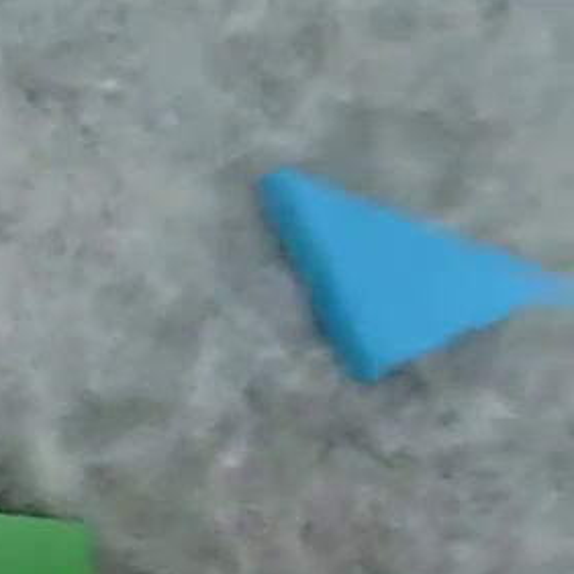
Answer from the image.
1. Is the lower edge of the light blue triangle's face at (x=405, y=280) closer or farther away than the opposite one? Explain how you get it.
Normal (right, down, forward): (0.43, -0.19, -0.88)
Result: Closer.
